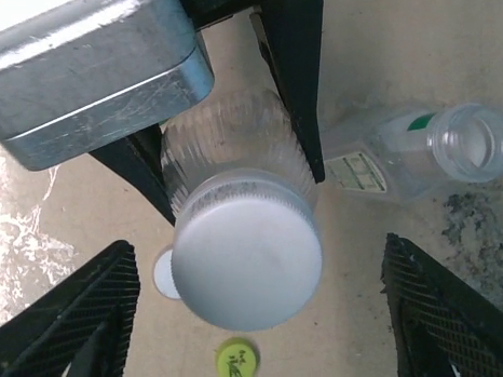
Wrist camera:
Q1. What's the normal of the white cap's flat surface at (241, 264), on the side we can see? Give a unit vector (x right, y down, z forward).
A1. x=0.05, y=0.32, z=-0.95

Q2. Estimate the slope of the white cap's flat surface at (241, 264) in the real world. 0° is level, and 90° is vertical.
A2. 19°.

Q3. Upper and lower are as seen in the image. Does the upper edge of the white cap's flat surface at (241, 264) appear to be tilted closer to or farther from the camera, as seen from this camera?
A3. Closer.

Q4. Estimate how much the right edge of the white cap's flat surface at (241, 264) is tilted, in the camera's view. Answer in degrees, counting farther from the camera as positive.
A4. 2

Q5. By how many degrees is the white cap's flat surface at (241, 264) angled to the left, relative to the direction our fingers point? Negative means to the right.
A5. -5

